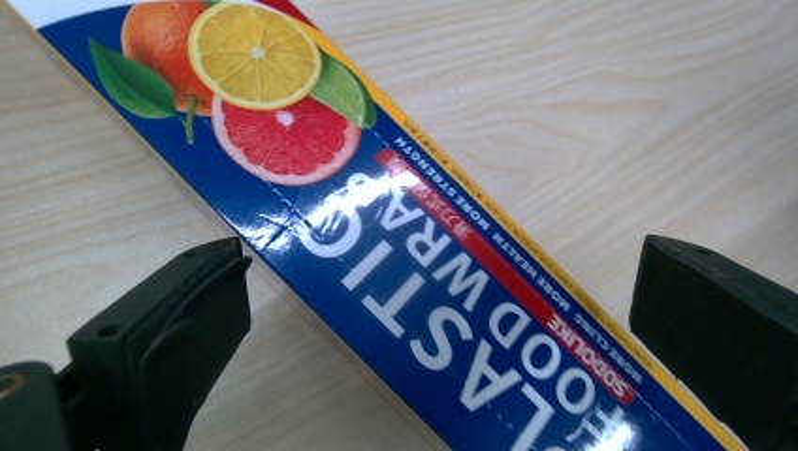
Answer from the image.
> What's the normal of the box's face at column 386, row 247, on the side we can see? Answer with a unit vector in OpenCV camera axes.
[0.23, -0.29, -0.93]
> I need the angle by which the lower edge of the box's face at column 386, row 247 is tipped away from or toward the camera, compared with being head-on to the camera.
14° toward
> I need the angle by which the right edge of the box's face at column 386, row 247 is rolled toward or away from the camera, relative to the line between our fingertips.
14° away
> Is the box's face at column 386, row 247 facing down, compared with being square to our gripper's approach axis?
No
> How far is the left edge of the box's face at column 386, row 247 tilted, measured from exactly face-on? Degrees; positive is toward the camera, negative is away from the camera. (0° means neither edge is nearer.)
12
